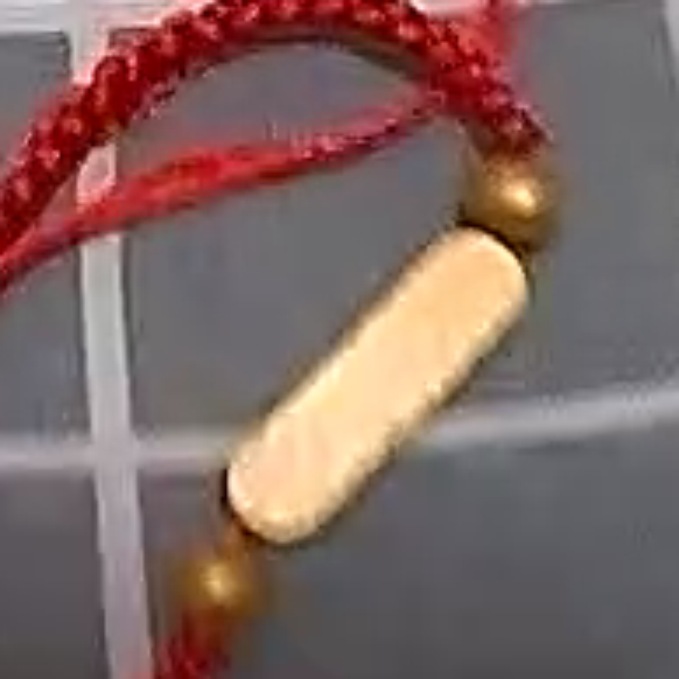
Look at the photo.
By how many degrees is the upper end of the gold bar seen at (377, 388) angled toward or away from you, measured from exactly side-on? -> Away from me by 10 degrees.
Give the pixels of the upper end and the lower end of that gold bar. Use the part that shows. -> (506, 242) and (246, 531)
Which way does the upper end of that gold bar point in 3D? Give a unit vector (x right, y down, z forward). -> (0.65, -0.74, 0.18)
